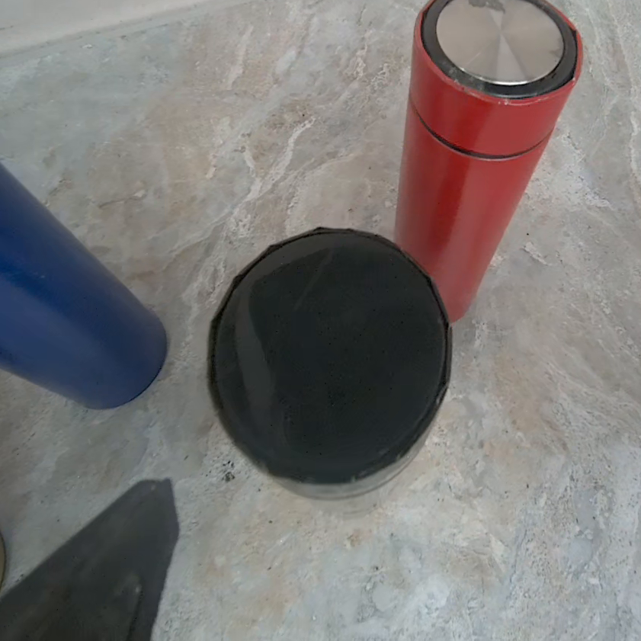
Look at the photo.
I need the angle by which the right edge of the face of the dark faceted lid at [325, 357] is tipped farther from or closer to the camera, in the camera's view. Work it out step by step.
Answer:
Normal (right, down, forward): x=-0.07, y=-0.32, z=-0.94
Result: 4 degrees closer.
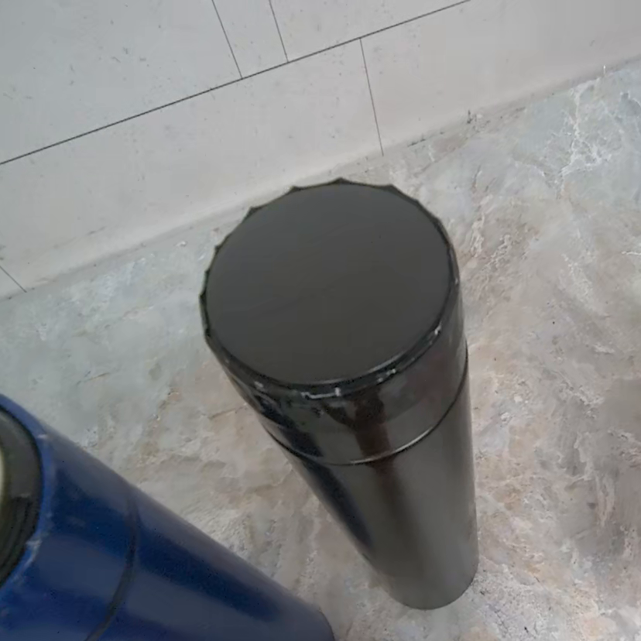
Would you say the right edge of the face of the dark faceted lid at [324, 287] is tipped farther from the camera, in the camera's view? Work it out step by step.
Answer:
Normal (right, down, forward): x=-0.27, y=-0.56, z=-0.78
Result: No.
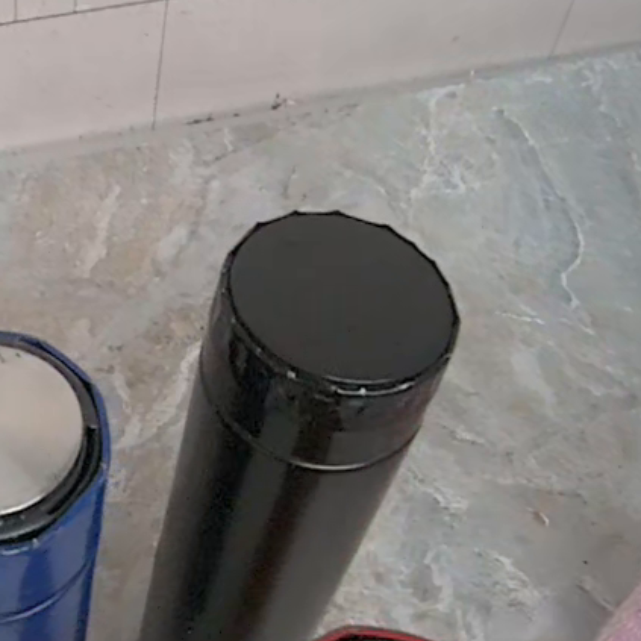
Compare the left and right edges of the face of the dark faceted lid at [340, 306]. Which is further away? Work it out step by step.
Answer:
Normal (right, down, forward): x=0.21, y=-0.59, z=-0.78
Result: Right.
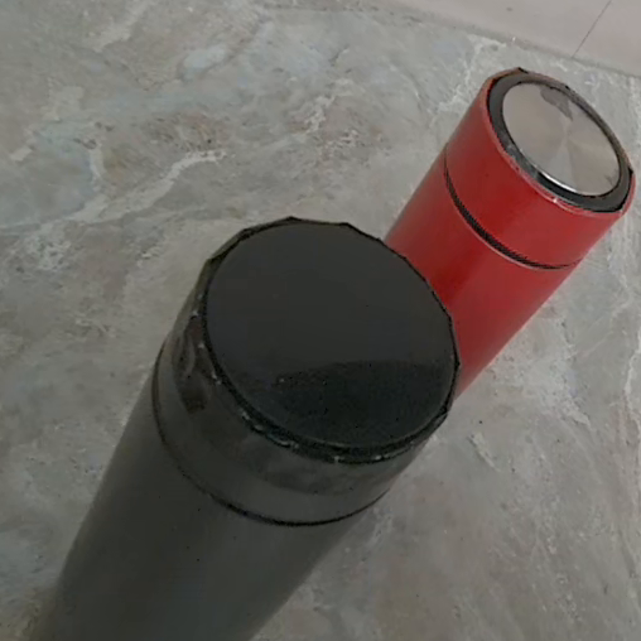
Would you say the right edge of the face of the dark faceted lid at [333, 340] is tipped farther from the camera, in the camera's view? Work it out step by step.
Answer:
Normal (right, down, forward): x=0.34, y=-0.52, z=-0.79
Result: Yes.
